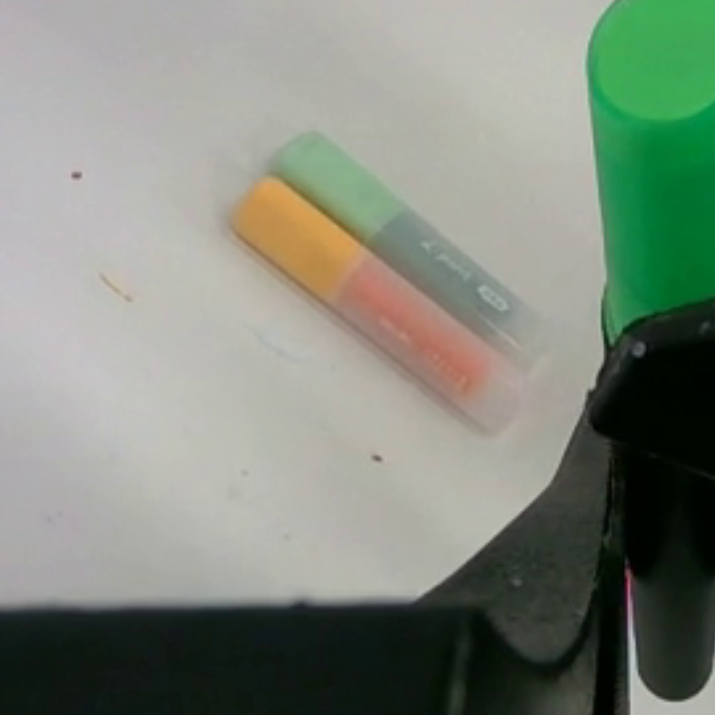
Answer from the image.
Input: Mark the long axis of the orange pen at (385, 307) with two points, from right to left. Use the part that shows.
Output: (517, 410) and (244, 197)
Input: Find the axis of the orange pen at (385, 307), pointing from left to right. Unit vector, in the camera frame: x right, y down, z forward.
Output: (0.77, 0.62, -0.16)
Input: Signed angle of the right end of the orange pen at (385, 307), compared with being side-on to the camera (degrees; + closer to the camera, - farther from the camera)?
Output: 10
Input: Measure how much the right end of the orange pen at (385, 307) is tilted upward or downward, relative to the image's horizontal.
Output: 38 deg downward
